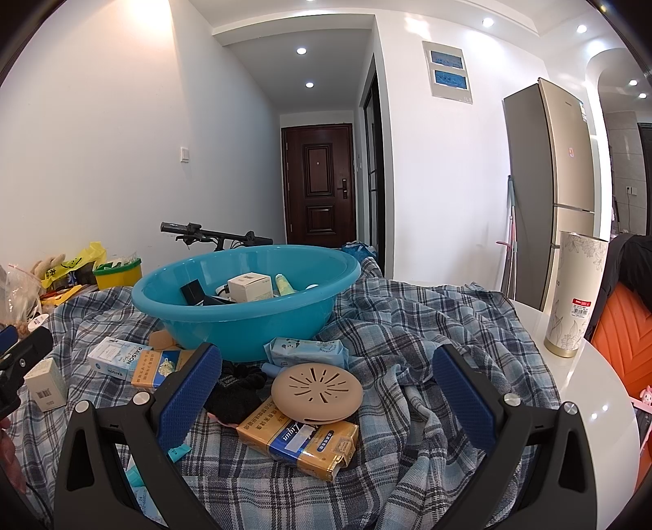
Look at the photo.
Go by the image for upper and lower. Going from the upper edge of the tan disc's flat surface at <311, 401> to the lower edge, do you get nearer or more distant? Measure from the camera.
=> Nearer
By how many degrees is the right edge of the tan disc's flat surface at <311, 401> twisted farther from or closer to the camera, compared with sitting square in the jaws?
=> 4° farther
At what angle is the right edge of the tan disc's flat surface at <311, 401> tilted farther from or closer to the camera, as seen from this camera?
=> 5° farther
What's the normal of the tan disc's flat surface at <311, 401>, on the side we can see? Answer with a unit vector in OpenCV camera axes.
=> (0.08, -0.98, -0.19)
